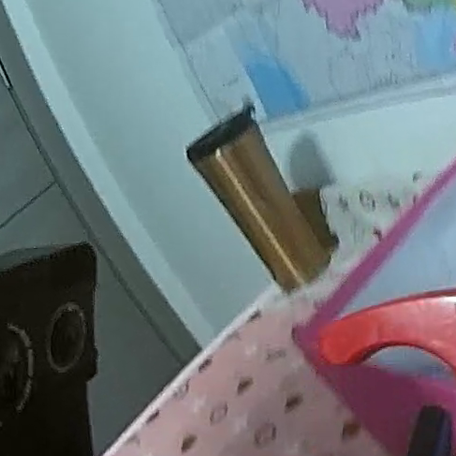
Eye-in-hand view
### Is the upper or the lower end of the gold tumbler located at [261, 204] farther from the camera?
Lower.

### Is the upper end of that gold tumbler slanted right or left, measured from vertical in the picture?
Left.

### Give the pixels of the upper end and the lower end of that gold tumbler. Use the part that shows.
[216, 125] and [310, 282]

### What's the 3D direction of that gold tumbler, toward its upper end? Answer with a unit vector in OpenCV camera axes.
x=-0.54, y=-0.79, z=-0.29

